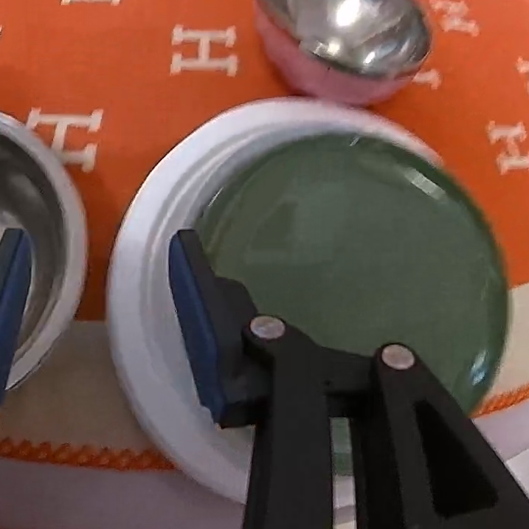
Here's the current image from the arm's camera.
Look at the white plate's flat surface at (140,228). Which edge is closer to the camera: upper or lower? the lower edge
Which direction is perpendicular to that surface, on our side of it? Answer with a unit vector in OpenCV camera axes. [0.25, -0.30, -0.92]
